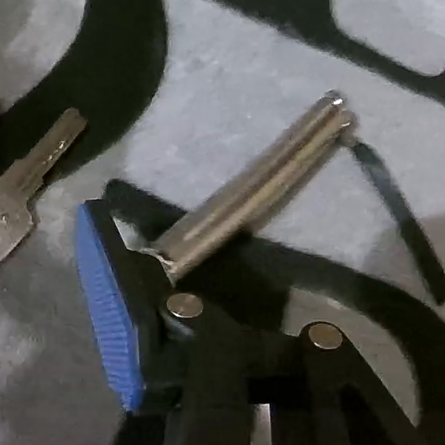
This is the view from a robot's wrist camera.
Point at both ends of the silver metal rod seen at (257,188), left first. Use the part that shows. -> (159,265) and (347,103)
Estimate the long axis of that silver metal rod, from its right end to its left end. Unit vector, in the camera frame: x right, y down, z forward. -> x=-0.69, y=0.54, z=-0.48
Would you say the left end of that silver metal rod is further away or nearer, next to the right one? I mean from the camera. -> Nearer.
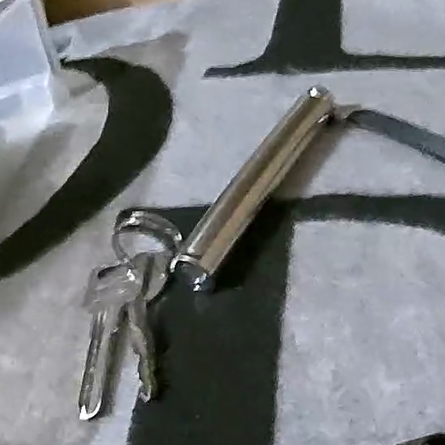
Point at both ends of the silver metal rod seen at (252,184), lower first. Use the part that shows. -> (181,281) and (328,91)
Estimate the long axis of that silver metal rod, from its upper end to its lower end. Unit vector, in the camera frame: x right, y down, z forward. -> x=-0.50, y=0.68, z=-0.54
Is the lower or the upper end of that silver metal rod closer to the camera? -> The lower end.
